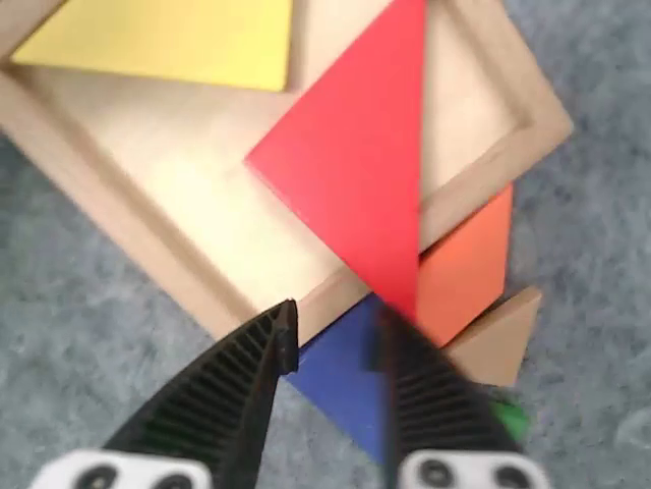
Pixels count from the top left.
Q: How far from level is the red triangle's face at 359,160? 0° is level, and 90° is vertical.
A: 2°
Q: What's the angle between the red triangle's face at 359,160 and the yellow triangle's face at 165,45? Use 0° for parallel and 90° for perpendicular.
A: 1°
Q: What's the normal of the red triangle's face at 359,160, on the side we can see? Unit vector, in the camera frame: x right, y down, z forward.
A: [0.06, 0.24, -0.97]
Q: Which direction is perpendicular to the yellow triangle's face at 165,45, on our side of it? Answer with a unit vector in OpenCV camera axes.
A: [0.06, 0.26, -0.96]
